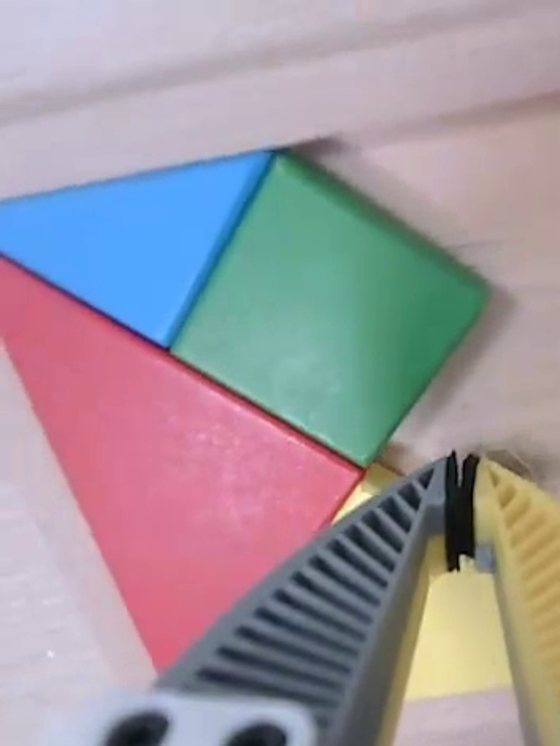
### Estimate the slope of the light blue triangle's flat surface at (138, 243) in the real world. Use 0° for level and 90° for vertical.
3 degrees

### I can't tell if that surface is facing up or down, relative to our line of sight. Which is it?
down

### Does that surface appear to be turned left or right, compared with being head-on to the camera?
left

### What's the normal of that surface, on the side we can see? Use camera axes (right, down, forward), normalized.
x=-0.30, y=0.36, z=-0.88

